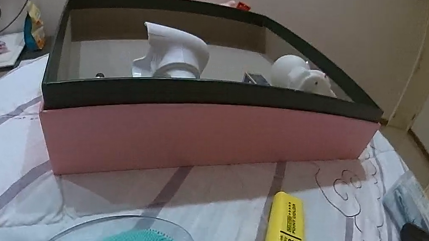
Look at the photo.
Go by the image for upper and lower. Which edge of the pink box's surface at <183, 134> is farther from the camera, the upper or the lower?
Lower.

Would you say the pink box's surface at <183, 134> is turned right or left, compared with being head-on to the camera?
Right.

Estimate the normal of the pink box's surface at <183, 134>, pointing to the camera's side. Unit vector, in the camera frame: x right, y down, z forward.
(0.37, 0.59, -0.72)

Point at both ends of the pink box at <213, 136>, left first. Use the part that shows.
<41, 144> and <379, 143>

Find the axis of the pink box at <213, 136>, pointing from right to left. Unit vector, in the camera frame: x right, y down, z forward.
(-0.89, 0.00, -0.45)

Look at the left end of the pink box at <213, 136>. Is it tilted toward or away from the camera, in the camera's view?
Toward.

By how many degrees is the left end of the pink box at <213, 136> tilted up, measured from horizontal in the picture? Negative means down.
0

